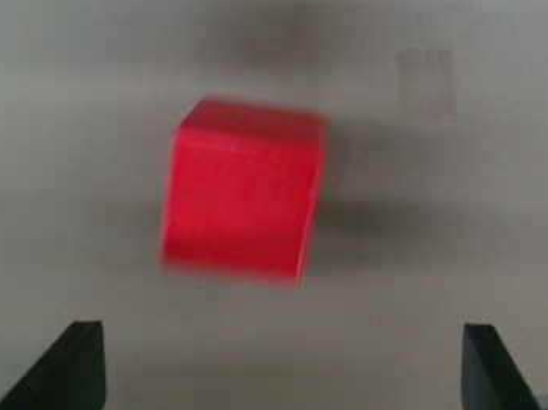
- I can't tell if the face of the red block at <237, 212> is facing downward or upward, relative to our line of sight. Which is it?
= Down
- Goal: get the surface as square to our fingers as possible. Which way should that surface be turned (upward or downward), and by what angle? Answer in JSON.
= {"turn": "up", "degrees": 9}
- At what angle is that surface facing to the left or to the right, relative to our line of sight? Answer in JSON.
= {"direction": "left", "degrees": 8}
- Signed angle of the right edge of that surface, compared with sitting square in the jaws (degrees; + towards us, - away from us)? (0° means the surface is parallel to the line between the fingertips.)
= 0
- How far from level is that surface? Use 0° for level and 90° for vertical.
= 1 deg
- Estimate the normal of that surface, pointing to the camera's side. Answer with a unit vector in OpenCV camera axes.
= [-0.07, 0.39, -0.92]
